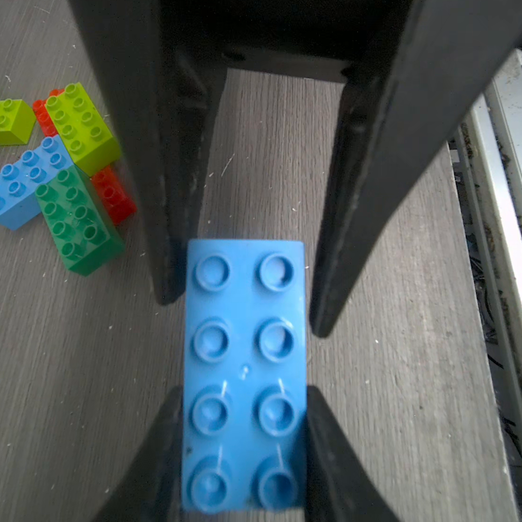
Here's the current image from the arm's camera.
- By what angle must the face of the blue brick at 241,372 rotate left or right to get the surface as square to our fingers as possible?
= Turn it 1 deg left
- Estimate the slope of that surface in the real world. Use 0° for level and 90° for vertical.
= 16 deg
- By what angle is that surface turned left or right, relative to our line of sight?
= 1 deg right
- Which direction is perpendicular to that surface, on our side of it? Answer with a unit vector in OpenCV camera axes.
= [0.08, -0.07, -0.99]
